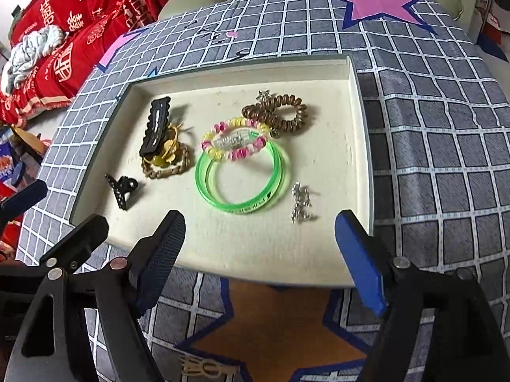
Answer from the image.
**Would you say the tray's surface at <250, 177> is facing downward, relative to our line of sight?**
No

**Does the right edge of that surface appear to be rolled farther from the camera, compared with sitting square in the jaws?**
No

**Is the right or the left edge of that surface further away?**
The left edge

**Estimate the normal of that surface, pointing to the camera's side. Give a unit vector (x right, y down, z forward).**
x=-0.25, y=-0.36, z=-0.90

